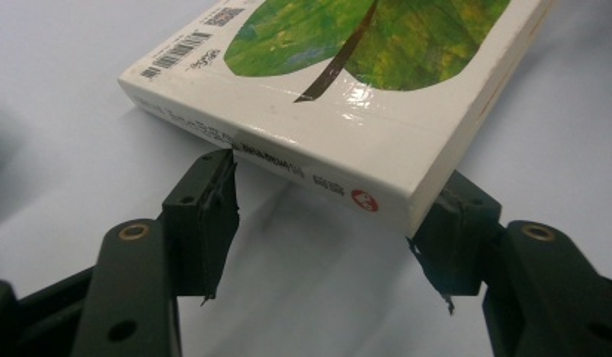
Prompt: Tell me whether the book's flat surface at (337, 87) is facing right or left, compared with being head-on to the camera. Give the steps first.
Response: Normal (right, down, forward): x=-0.21, y=-0.53, z=-0.82
Result: left

